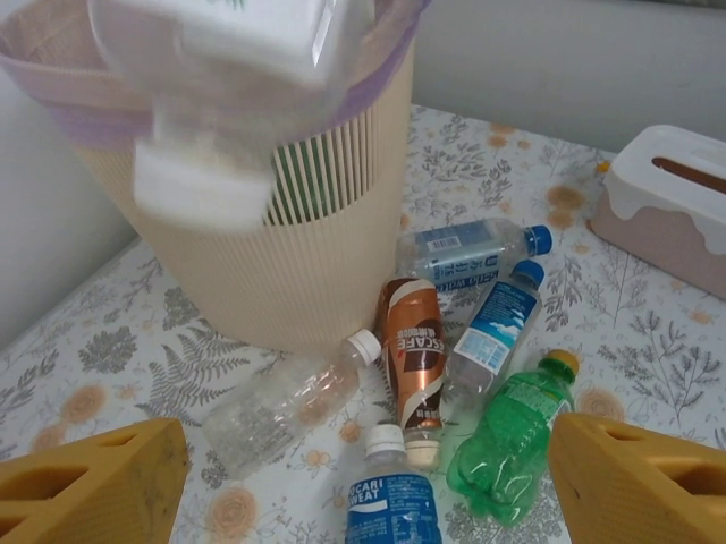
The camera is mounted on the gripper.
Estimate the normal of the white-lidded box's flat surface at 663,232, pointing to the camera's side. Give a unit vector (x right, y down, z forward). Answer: [-0.71, 0.60, -0.38]
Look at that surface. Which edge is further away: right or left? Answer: left
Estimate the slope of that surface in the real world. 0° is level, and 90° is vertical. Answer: 88°
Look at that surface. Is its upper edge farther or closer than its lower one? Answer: closer
